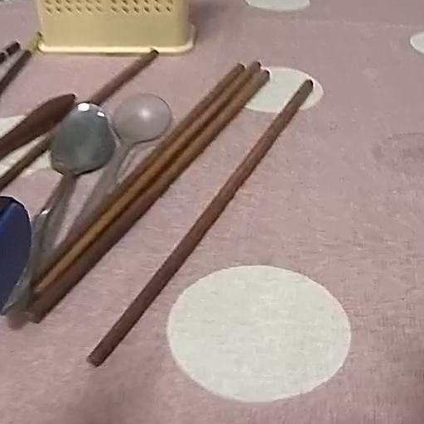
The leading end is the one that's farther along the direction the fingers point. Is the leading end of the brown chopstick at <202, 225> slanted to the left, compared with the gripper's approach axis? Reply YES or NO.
NO
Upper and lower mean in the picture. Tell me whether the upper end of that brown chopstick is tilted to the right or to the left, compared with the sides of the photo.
Right
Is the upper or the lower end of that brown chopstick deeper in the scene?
Upper
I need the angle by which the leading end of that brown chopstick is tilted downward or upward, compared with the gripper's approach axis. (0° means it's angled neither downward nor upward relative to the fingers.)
10 deg up
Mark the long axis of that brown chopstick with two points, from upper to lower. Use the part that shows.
<310, 80> and <90, 364>
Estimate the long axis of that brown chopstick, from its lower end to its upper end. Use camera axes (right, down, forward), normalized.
(0.46, -0.60, 0.65)
